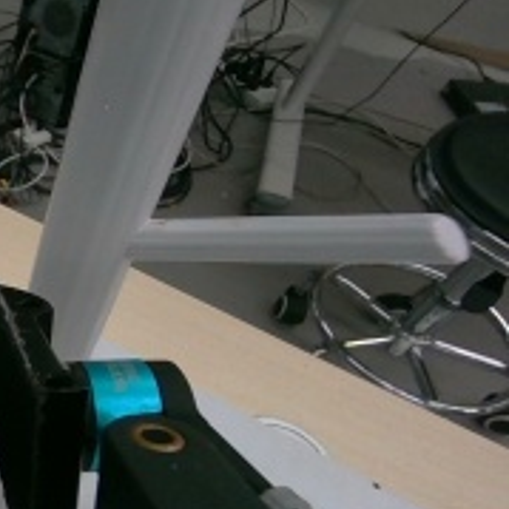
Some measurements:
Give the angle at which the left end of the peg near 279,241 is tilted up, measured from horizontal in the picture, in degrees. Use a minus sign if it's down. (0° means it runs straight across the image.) -1
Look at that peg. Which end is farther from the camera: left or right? Left.
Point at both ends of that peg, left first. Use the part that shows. 129,244 and 471,237
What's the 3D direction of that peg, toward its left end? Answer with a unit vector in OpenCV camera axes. [-0.93, -0.02, 0.37]
